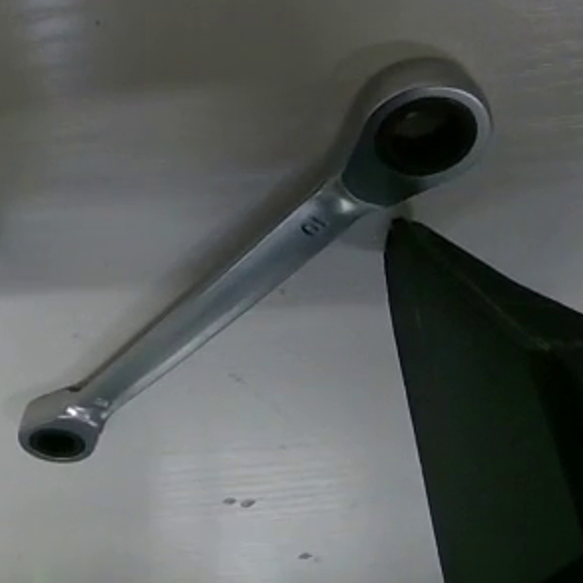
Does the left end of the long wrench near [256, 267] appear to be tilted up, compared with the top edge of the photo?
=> No
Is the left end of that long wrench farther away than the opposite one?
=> Yes
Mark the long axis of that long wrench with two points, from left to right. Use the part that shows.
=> [28, 454] and [476, 84]
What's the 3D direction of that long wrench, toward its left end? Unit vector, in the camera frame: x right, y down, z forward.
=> [-0.66, 0.50, 0.56]
